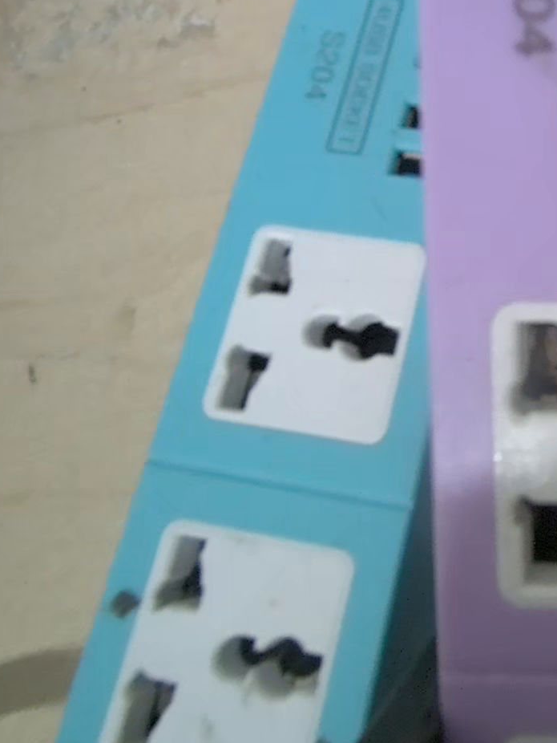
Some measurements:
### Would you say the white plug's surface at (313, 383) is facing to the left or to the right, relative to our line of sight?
to the left

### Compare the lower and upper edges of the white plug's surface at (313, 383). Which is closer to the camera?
the lower edge

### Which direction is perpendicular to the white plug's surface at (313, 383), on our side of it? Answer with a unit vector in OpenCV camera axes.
[-0.60, -0.17, -0.78]

